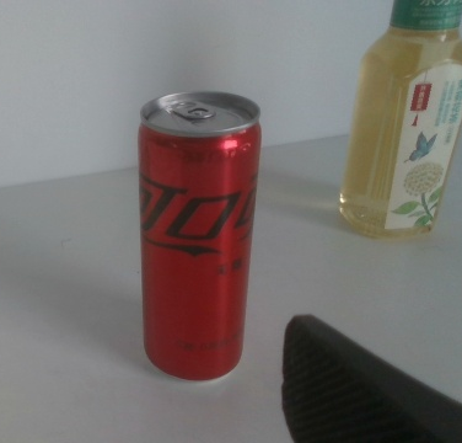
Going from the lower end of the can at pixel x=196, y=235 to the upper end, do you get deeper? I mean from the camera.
No
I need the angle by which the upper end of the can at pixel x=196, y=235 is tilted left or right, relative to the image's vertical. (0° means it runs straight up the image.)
0°
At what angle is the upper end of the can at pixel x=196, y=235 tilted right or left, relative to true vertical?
1° left
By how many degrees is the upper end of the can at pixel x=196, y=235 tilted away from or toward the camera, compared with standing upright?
5° toward the camera
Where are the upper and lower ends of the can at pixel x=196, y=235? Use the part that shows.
x=196, y=92 and x=196, y=380
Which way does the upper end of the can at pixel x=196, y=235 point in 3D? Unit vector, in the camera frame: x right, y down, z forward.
x=0.03, y=-0.83, z=-0.56
